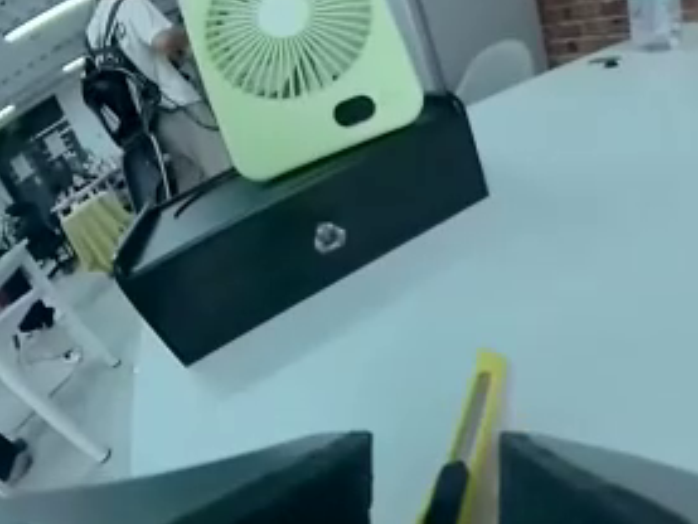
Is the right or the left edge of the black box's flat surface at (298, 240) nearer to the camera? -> The left edge.
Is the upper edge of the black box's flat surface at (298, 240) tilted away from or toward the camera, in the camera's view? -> Toward the camera.
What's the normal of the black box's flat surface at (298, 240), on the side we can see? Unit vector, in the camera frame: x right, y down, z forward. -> [0.31, 0.38, -0.87]
